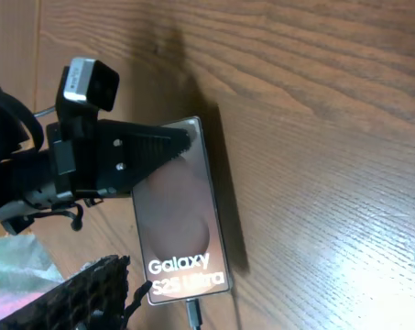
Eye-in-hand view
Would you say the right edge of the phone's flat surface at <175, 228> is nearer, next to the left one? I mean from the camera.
Yes

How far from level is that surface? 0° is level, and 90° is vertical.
34°

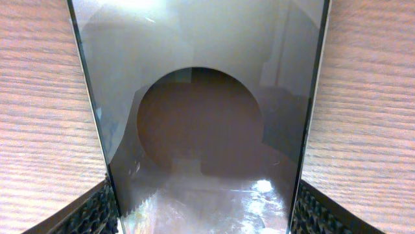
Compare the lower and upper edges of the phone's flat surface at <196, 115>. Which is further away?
Lower

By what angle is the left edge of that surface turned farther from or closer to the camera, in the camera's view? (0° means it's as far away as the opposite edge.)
Farther by 4°

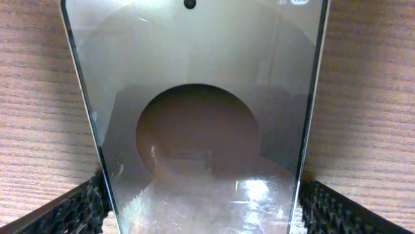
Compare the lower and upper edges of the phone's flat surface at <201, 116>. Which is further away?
Lower

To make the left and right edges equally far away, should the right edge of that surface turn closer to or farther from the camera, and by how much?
Turn it farther from the camera by 3°

